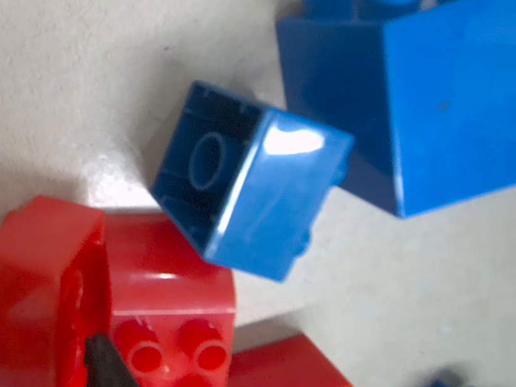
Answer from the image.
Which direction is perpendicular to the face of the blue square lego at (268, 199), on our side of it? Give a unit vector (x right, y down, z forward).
(0.47, 0.35, -0.81)

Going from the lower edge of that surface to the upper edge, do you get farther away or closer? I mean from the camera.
closer

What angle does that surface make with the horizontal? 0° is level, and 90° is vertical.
2 degrees

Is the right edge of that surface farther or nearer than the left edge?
farther

